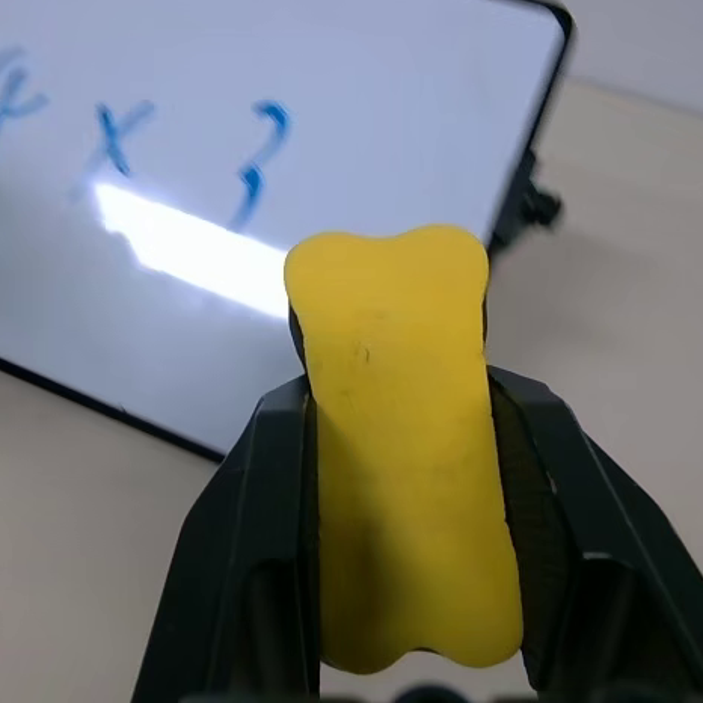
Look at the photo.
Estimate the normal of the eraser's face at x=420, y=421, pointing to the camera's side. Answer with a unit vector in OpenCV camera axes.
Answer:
x=0.00, y=-0.39, z=-0.92
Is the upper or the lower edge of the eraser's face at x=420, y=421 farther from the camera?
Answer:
Upper.
